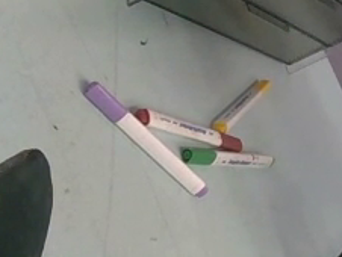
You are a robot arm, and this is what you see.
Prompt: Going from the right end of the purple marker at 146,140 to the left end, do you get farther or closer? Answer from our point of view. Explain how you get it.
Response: Ends: left 88,85; right 204,194
Axis, right to left (right, down, forward): [-0.65, -0.63, -0.43]
Result: closer

